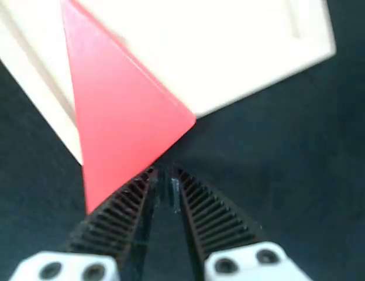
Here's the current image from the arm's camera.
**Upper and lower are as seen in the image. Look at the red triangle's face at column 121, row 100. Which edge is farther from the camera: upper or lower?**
lower

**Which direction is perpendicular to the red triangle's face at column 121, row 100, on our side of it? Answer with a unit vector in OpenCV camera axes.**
[0.05, 0.45, -0.89]

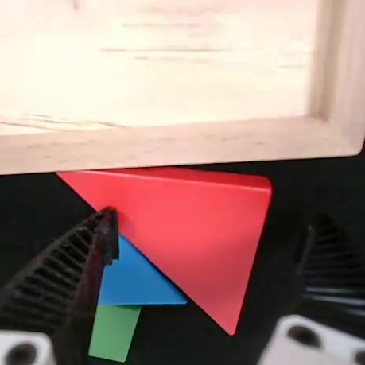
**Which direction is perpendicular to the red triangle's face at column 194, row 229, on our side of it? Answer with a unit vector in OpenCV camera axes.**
[0.02, 0.52, -0.86]

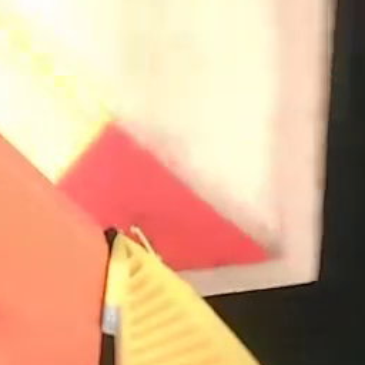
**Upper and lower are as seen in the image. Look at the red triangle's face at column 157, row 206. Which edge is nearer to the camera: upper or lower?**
upper

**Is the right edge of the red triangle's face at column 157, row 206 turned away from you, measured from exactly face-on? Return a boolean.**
true

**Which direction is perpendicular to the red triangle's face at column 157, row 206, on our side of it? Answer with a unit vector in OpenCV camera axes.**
[0.24, 0.34, -0.91]

